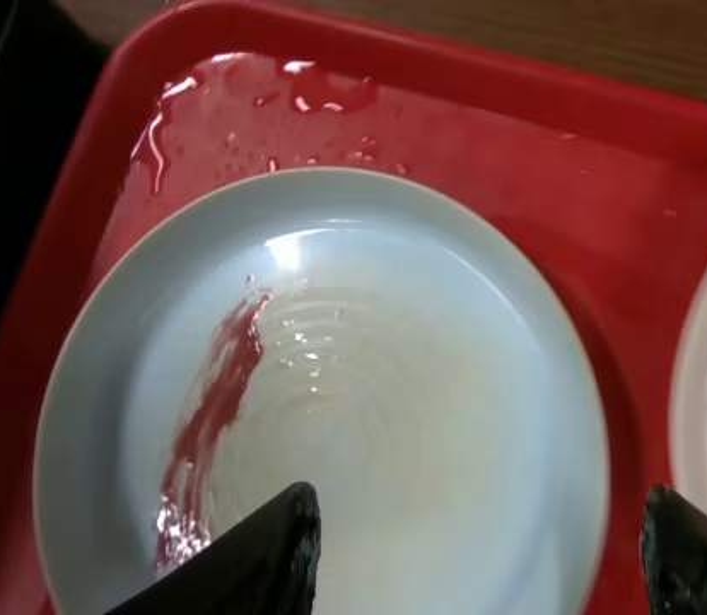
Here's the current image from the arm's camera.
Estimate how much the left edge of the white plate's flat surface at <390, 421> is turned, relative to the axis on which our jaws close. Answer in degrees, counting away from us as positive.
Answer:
7
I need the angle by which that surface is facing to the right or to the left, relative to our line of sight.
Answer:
to the left by 17 deg
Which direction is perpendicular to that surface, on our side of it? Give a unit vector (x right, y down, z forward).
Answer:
[-0.34, -0.12, -0.93]
